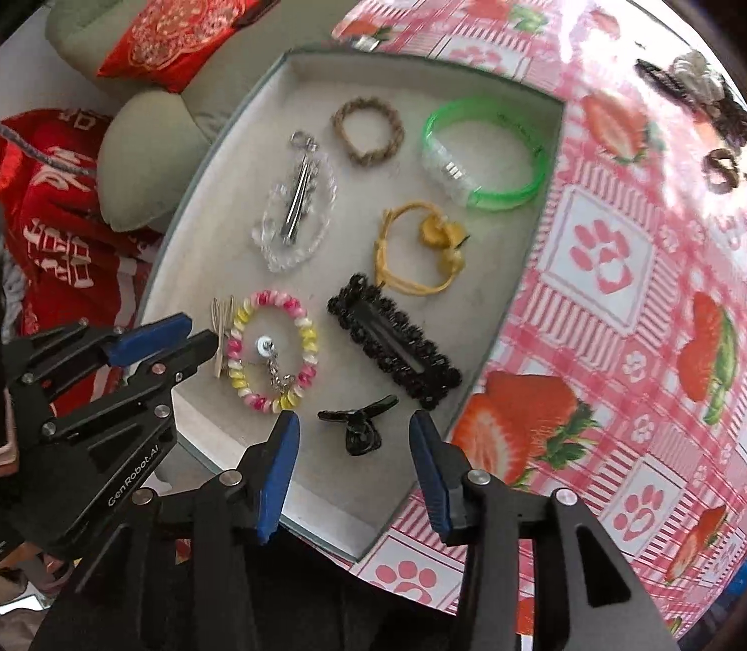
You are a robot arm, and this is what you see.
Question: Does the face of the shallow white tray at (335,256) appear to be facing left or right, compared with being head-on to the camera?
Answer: left

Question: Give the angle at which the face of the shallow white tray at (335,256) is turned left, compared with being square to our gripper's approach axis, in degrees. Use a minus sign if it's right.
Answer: 17

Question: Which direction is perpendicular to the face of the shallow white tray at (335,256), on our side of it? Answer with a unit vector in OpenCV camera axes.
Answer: [-0.22, -0.05, -0.97]

